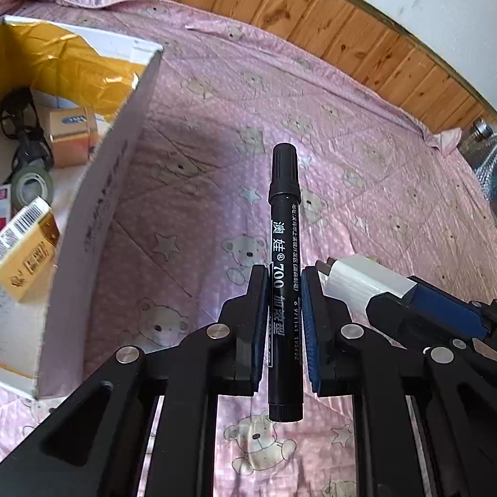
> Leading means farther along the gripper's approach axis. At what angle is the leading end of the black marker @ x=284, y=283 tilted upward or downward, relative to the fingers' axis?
43° up
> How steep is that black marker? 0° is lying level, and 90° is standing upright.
8°
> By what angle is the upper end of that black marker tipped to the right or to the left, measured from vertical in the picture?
1° right
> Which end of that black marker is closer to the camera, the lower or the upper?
Lower
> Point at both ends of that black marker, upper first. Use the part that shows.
x=285, y=143 and x=283, y=421
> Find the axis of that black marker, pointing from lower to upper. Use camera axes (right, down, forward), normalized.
x=0.06, y=-0.93, z=0.37
